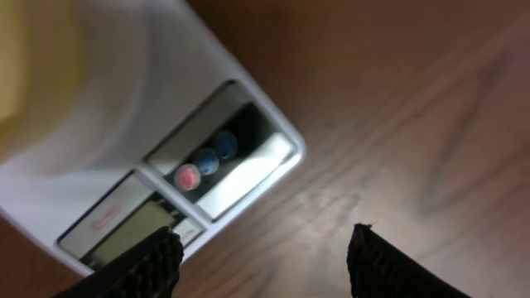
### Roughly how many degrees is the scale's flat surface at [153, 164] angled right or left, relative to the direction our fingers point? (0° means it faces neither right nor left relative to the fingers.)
6° right.

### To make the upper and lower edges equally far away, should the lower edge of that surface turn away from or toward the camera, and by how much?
Turn it 19° toward the camera.

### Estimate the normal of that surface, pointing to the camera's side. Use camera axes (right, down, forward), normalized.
x=0.10, y=0.26, z=-0.96

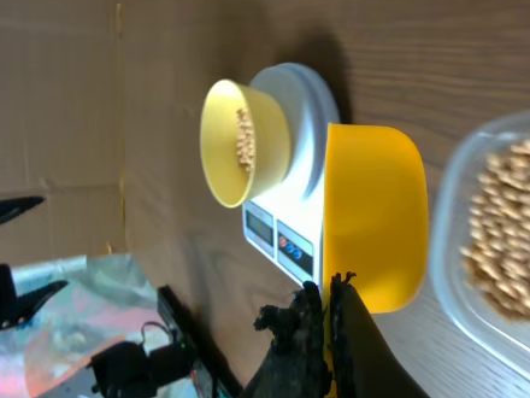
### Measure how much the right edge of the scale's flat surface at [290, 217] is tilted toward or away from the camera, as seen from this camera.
59° toward the camera.

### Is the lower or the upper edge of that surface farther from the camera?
The lower edge.

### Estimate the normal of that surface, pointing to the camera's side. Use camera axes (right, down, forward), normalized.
x=-0.86, y=0.23, z=-0.46

